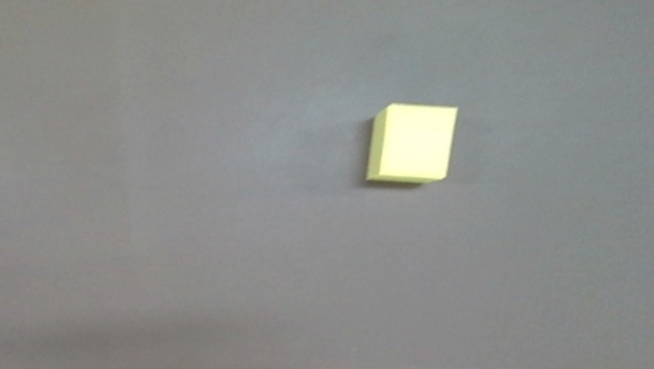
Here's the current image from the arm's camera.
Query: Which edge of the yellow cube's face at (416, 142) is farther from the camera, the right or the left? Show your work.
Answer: Normal (right, down, forward): (0.09, -0.03, -1.00)
Result: The right edge
